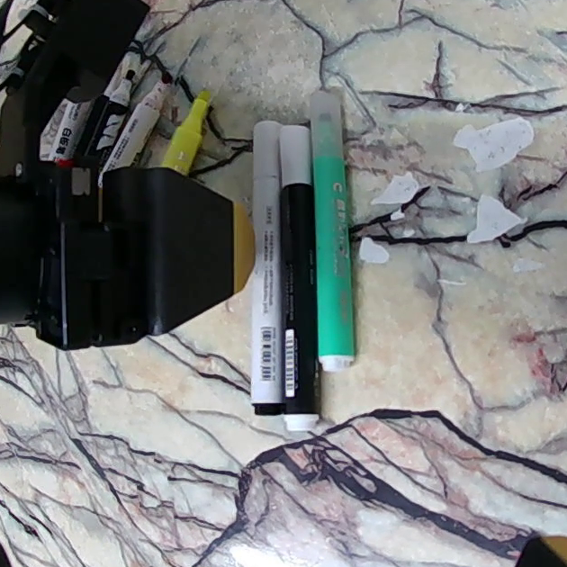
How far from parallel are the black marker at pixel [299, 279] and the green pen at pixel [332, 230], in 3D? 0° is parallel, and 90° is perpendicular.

1°.

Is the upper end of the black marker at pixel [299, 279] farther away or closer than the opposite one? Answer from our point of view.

Farther away.

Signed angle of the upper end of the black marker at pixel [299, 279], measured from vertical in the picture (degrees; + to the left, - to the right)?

2

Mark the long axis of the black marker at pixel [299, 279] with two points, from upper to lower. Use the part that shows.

[294, 126] and [303, 431]

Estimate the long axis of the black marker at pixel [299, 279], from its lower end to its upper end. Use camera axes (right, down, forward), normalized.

[-0.02, -0.97, 0.23]

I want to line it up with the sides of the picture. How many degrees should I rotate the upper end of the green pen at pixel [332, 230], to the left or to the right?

Turn it 3° right.

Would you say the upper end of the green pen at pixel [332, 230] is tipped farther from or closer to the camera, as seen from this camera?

Farther.

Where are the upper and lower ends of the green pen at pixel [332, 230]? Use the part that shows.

[325, 91] and [337, 371]

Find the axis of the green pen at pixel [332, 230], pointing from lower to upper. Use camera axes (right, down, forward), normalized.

[-0.01, -0.97, 0.25]

